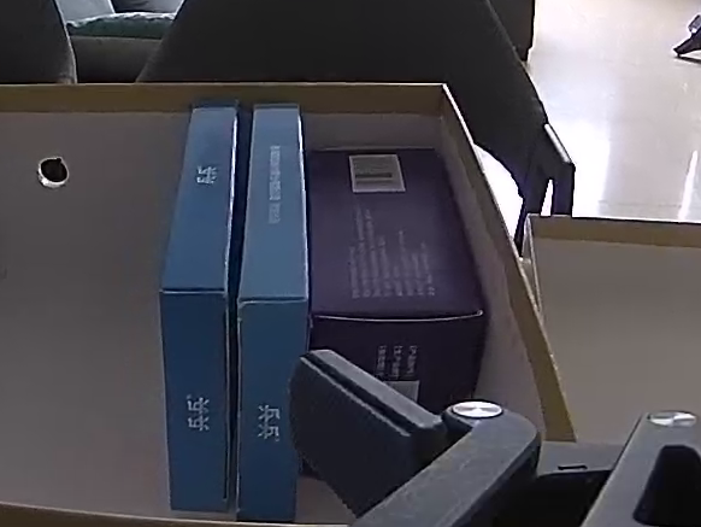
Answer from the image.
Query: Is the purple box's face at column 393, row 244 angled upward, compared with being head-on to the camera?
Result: yes
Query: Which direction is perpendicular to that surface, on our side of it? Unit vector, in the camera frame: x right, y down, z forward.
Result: [0.05, -0.85, -0.53]
